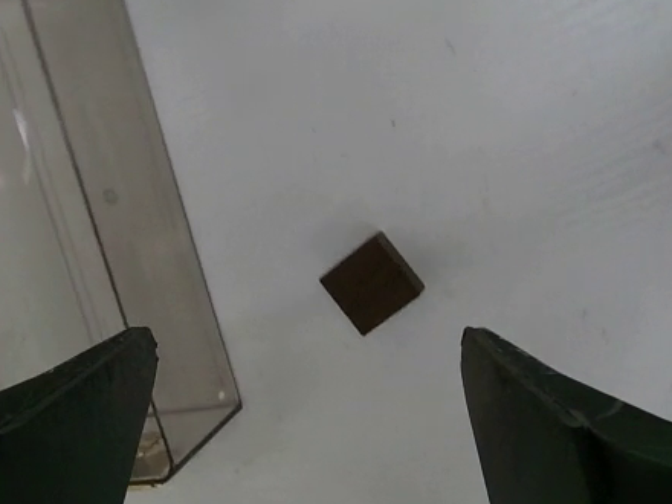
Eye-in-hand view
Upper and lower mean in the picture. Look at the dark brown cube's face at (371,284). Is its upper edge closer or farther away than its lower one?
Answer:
closer
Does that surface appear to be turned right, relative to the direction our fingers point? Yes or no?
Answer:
no
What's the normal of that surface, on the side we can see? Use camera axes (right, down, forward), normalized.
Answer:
(-0.17, 0.13, -0.98)
